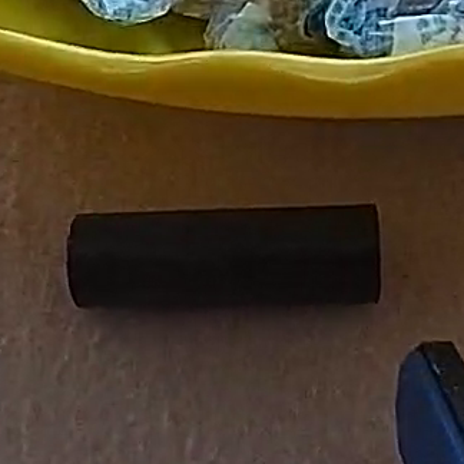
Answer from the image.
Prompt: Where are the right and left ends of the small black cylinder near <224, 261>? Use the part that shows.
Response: <381, 258> and <66, 262>

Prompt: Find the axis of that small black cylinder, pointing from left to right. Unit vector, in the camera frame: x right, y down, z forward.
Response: (0.99, -0.02, -0.12)

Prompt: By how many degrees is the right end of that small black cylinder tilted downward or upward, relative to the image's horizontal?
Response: Up by 1°.

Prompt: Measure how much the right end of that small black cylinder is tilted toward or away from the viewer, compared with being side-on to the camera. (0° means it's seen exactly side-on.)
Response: Toward by 8°.

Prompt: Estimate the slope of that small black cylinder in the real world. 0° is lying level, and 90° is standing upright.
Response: 1°.

